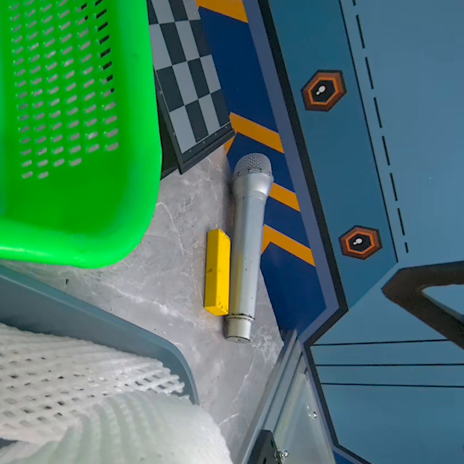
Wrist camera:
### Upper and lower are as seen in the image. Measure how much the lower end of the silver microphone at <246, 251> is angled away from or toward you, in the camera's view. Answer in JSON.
{"direction": "toward", "degrees": 28}

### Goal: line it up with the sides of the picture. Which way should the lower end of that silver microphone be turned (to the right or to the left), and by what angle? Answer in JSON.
{"turn": "right", "degrees": 5}

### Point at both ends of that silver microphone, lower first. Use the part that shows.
<238, 342> and <254, 153>

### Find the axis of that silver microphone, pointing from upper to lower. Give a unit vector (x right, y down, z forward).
[-0.05, 0.87, -0.49]

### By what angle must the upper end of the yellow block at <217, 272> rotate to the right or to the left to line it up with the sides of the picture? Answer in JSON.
{"turn": "left", "degrees": 2}

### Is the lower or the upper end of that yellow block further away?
Upper

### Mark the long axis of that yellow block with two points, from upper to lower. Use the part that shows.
<219, 229> and <216, 315>

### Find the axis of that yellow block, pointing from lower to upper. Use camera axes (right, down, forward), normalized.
[-0.02, -0.89, 0.46]

